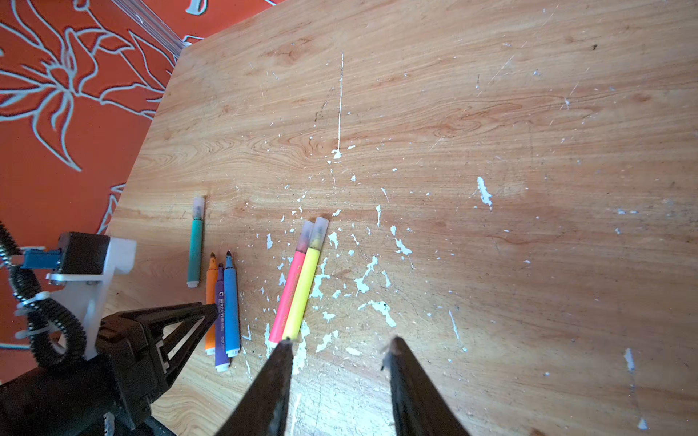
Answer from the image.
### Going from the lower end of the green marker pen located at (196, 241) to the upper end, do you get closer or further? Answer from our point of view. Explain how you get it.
Ends: upper (199, 196); lower (192, 287)
Axis, lower to upper (right, down, forward): (-0.20, -0.88, 0.42)
Result: further

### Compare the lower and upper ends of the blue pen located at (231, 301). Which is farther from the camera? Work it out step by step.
Ends: upper (228, 250); lower (233, 356)
Axis, lower to upper (right, down, forward): (-0.28, -0.85, 0.45)
Result: the upper end

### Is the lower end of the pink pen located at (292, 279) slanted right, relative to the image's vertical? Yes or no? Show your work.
Ends: lower (273, 345); upper (309, 221)
Result: no

